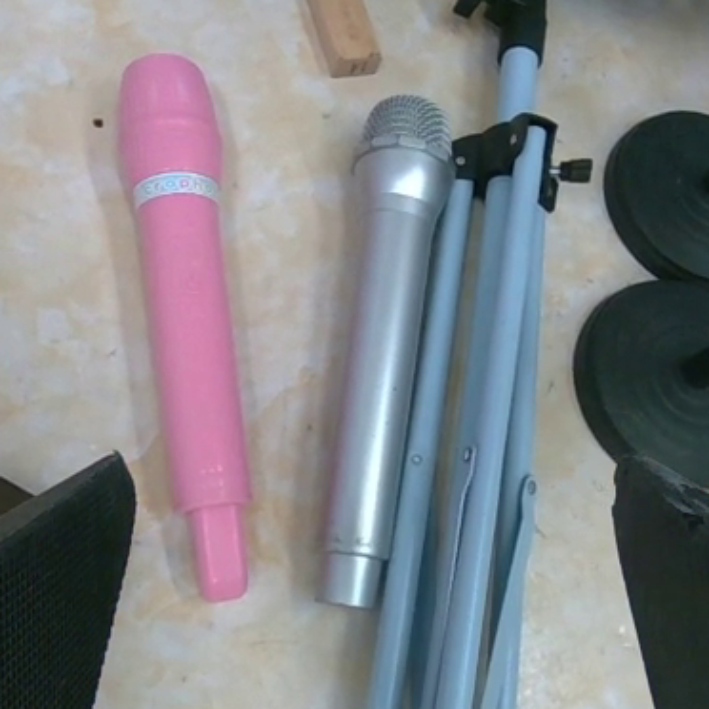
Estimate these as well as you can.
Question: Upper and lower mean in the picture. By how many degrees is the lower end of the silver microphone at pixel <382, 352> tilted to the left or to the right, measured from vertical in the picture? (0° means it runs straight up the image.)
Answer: 7 degrees to the left

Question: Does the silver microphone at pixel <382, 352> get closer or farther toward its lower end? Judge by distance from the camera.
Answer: closer

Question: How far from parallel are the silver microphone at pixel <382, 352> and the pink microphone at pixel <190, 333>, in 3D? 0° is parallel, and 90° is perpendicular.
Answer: 17 degrees

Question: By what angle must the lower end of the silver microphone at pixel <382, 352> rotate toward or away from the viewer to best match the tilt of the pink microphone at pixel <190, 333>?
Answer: turn it 4 degrees away from the viewer

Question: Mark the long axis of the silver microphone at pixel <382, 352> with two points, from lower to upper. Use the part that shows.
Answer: <350, 606> and <415, 96>

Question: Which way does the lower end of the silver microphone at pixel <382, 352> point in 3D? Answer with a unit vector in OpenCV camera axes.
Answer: x=-0.13, y=0.95, z=-0.28

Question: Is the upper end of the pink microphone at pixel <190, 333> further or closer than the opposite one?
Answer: further

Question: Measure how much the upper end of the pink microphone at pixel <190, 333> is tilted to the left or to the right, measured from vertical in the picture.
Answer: 7 degrees to the left

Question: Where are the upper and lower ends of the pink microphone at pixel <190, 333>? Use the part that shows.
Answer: <155, 54> and <226, 600>

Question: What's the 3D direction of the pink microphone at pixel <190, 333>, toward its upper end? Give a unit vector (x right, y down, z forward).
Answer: x=-0.16, y=-0.96, z=0.22

